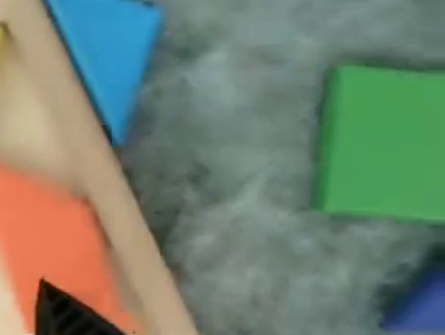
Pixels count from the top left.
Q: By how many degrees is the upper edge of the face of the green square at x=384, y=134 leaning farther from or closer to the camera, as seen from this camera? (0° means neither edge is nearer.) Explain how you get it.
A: Normal (right, down, forward): x=0.09, y=-0.07, z=-0.99
Result: Farther by 7°.
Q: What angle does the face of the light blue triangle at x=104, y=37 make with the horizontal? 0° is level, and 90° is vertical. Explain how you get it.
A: Normal (right, down, forward): x=0.13, y=0.04, z=-0.99
Up: x=0.21, y=-0.05, z=-0.98
Result: 8°.
